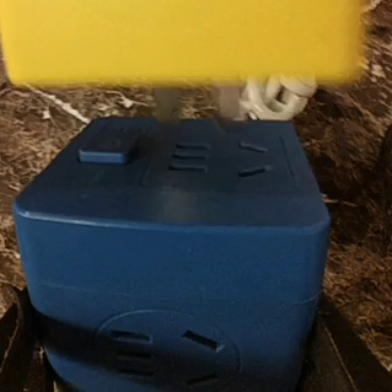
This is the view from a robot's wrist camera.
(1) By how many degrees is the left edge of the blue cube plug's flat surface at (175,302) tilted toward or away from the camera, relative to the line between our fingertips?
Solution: 4 degrees away from the camera
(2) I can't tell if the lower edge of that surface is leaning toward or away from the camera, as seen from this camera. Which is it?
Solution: away from the camera
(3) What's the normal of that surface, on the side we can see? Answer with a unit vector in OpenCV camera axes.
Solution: x=-0.05, y=0.44, z=-0.90
